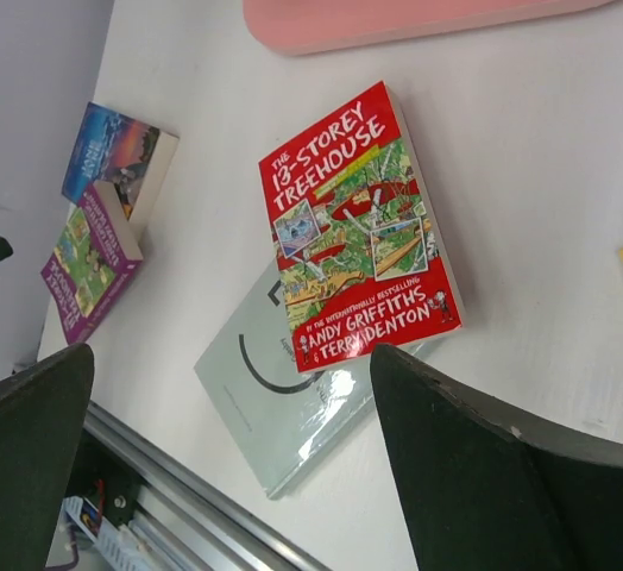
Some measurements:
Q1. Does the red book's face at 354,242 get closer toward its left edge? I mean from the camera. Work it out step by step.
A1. Normal (right, down, forward): x=-0.55, y=-0.16, z=-0.82
Result: No.

